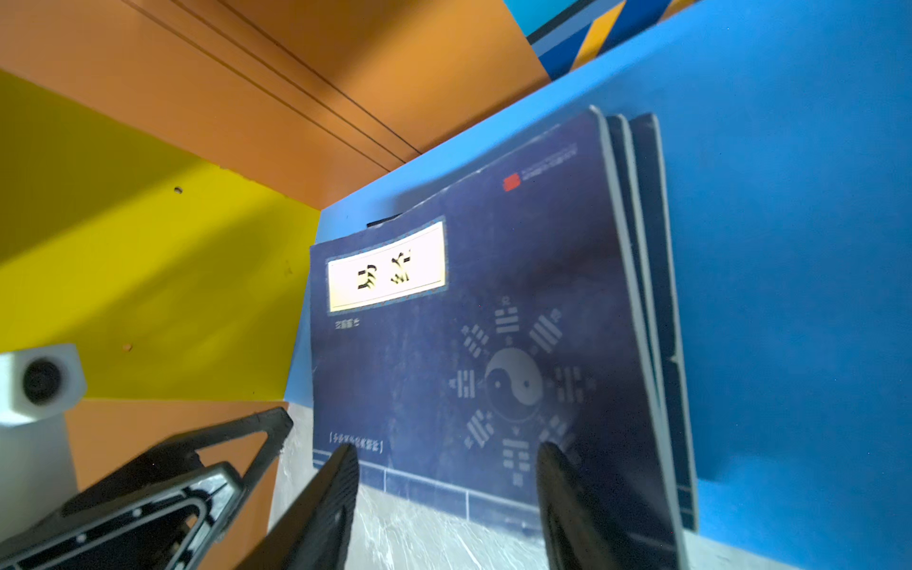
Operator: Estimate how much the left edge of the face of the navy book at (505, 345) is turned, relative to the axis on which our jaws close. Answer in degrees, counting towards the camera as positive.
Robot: -42
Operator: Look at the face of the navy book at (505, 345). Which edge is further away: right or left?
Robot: The left edge.
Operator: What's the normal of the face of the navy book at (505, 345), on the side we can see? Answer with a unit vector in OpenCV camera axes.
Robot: x=-0.64, y=-0.14, z=-0.76
